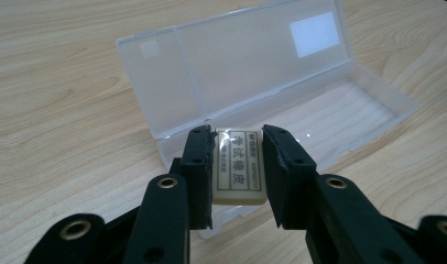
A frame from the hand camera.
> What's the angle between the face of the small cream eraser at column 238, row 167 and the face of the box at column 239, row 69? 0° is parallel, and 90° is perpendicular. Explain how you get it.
Normal (right, down, forward): (0.09, -0.59, -0.80)
Other normal: (0.45, 0.09, -0.89)
Result: 46 degrees
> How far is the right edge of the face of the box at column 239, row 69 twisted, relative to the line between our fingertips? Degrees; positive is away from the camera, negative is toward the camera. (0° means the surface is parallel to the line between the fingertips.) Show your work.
Normal (right, down, forward): (0.45, 0.09, -0.89)
Line between the fingertips: (1.00, 0.00, 0.04)
Result: 25
